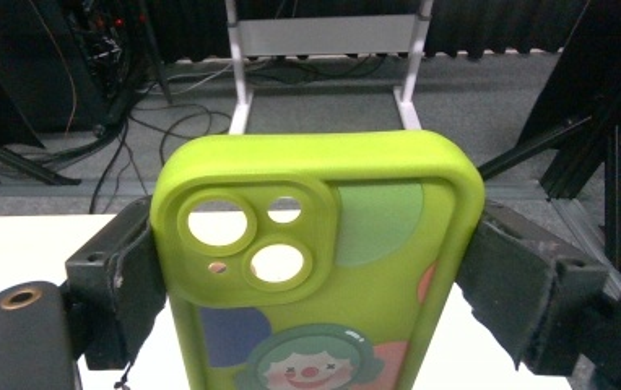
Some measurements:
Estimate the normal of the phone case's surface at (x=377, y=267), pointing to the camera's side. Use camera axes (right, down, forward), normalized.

(0.15, 0.46, -0.88)

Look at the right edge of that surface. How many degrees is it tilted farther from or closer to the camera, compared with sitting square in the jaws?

Farther by 4°.

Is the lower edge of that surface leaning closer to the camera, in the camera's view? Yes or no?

No.

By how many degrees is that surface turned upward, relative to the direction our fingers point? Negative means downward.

-9

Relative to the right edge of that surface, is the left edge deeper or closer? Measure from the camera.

Closer.

